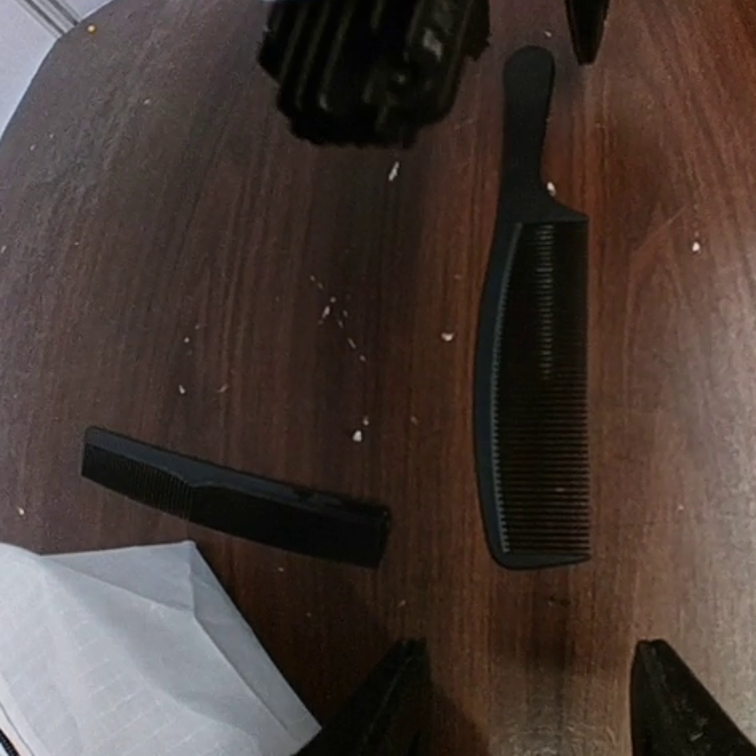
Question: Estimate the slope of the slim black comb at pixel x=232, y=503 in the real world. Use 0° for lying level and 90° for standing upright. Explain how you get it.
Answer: Ends: right x=385, y=545; left x=80, y=450
Axis, left to right (right, down, forward): x=0.88, y=0.11, z=-0.46
Up: x=-0.43, y=-0.26, z=-0.86
Result: 0°

